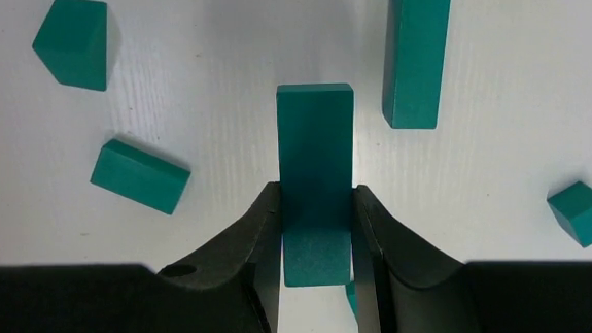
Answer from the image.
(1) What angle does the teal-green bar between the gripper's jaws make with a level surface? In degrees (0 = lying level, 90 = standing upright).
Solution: 4°
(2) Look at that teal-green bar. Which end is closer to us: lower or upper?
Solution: upper
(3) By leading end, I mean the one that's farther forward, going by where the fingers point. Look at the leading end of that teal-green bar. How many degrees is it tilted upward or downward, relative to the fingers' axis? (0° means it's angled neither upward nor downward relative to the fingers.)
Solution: up by 56°
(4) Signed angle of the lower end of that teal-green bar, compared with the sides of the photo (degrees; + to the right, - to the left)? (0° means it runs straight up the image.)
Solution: -1
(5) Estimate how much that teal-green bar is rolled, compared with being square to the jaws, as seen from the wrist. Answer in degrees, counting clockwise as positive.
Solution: 2
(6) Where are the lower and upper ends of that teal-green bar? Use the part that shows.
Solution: (x=314, y=286) and (x=318, y=83)
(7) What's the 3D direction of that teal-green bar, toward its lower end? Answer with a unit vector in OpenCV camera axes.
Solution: [0.00, 0.94, 0.34]
